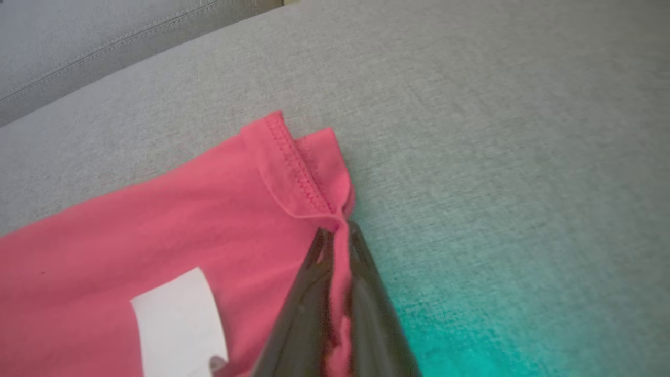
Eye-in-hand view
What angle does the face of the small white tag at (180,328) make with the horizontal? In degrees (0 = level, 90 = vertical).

3°

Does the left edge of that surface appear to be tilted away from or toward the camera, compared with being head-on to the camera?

Away from the camera

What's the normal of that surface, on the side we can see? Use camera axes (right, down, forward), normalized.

(-0.19, -0.48, -0.86)

